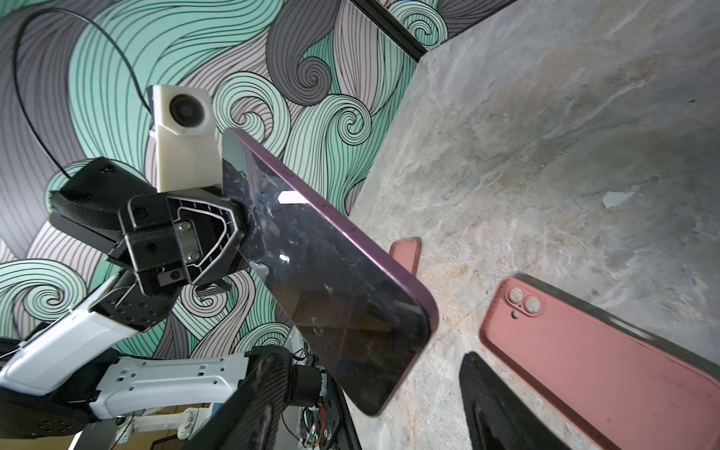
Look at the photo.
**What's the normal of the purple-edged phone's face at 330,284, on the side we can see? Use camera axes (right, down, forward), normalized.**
(-0.66, 0.21, -0.72)

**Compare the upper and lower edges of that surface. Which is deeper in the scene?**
The lower edge

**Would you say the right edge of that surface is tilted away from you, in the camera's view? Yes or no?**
No

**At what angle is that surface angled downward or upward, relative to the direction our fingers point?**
11 degrees upward

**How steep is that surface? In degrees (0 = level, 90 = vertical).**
40 degrees

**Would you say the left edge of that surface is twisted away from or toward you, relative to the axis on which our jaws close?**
Away from me

